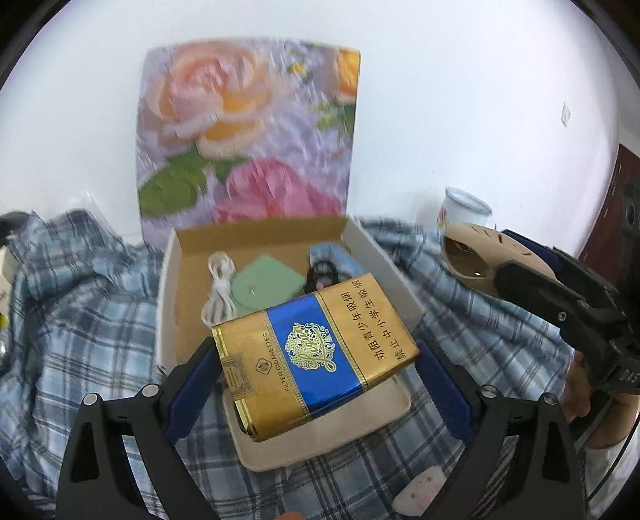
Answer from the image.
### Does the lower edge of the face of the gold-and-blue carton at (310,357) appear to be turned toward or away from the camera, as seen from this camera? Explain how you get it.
Normal (right, down, forward): x=0.08, y=-0.58, z=-0.81
Result: toward the camera

